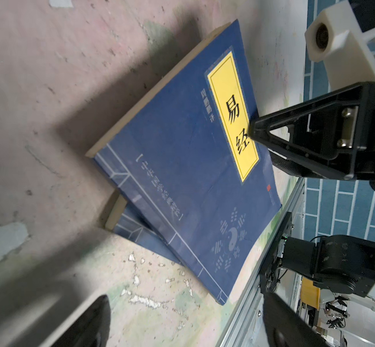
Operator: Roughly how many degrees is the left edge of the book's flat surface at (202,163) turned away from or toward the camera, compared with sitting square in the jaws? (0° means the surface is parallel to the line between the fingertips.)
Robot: Toward by 44°
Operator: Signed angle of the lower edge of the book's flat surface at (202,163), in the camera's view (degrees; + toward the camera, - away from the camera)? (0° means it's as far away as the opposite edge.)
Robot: -6
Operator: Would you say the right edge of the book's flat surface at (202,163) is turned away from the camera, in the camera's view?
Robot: Yes
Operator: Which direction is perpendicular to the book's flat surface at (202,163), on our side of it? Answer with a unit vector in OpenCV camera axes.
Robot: (0.71, 0.10, -0.70)
